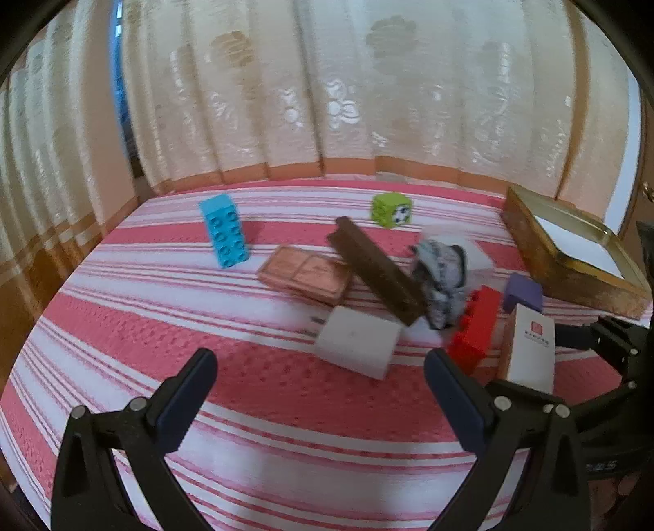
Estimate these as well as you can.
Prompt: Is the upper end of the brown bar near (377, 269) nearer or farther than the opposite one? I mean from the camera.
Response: farther

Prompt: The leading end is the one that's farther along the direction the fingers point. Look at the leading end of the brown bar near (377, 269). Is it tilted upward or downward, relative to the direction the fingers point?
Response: upward

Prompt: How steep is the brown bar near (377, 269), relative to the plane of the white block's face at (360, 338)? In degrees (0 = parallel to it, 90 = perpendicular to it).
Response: 21 degrees

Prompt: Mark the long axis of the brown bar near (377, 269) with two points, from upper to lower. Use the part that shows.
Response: (334, 221) and (418, 319)

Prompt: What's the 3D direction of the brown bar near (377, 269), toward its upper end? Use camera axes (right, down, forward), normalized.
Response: [-0.58, -0.73, 0.36]

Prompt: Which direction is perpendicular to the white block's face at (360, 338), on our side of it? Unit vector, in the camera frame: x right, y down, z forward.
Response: [-0.04, -0.77, -0.64]

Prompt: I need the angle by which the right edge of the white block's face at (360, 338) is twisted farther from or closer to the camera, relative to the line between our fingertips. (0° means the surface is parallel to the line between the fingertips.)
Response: closer to the camera by 4 degrees

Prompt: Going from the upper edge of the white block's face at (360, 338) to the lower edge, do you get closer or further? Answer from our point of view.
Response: closer

